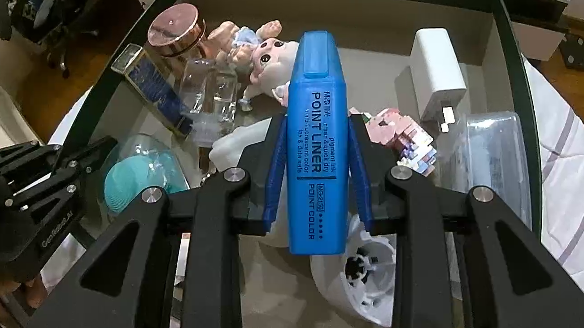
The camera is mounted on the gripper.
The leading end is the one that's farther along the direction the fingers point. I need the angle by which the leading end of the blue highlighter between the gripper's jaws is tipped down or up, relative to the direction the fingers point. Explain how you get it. Ends: upper 318,31; lower 316,254
Axis, lower to upper (right, down, forward): [0.04, -0.99, 0.16]
Fingers: [0.07, -0.61, 0.79]
Result: Up by 43 degrees
